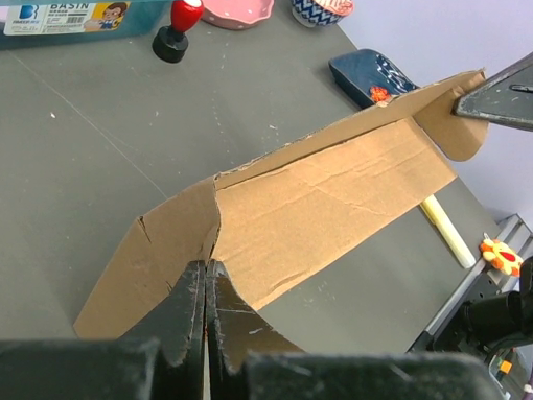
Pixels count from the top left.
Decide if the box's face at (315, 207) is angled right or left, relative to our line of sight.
Right.
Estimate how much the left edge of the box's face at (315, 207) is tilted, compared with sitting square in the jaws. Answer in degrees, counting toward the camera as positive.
25
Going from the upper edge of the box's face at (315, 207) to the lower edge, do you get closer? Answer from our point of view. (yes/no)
Yes.
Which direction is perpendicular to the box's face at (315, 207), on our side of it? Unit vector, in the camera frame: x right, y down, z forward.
[0.52, -0.47, -0.71]
